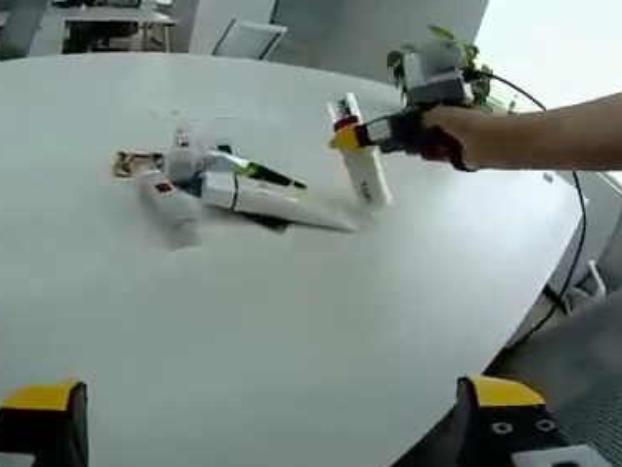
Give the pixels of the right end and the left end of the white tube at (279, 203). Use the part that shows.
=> (356, 223) and (202, 184)
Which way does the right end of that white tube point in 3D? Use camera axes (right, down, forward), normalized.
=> [0.88, 0.20, 0.43]
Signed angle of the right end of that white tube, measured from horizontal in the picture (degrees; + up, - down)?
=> -14
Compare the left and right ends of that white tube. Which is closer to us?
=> The left end
